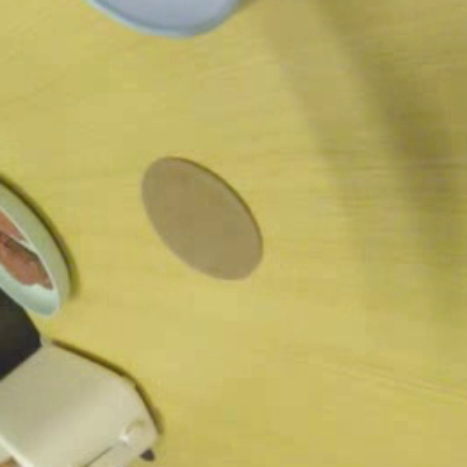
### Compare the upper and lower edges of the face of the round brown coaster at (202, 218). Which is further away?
lower

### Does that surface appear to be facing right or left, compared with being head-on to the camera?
left

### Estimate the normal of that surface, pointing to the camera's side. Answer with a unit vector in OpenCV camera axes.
(-0.61, 0.54, -0.59)

